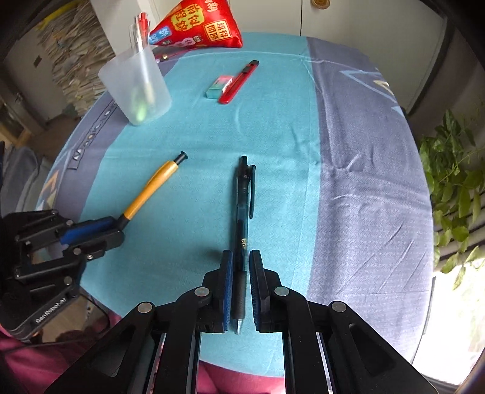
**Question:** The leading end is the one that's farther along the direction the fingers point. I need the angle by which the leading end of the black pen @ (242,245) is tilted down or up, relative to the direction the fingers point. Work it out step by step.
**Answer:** Ends: upper (247,156); lower (236,333)
Axis, lower to upper (right, down, forward): [0.06, -0.90, 0.44]
Fingers: [-0.01, -0.20, 0.98]
Result: 52 degrees up

